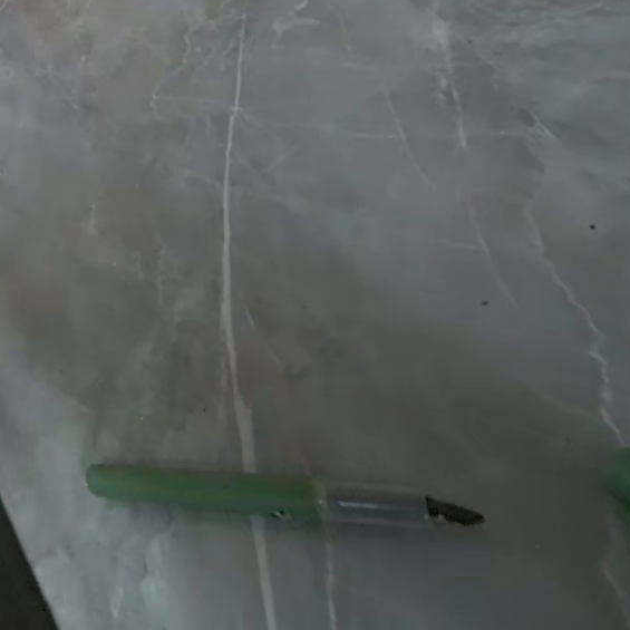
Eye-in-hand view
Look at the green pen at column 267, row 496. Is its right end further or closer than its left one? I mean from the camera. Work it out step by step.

Ends: right column 483, row 516; left column 87, row 479
Axis, left to right (right, down, forward): x=0.99, y=-0.13, z=-0.09
Result: Closer

